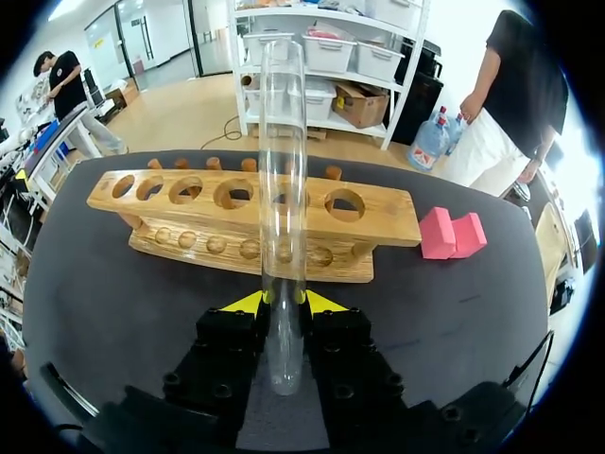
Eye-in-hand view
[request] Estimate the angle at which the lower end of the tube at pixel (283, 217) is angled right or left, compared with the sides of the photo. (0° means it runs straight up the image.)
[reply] 0°
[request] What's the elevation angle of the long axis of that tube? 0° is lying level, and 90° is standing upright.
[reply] 31°
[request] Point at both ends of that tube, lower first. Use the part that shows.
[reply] (286, 394) and (285, 41)
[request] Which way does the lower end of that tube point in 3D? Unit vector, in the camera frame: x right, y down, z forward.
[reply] [0.00, 1.00, 0.04]
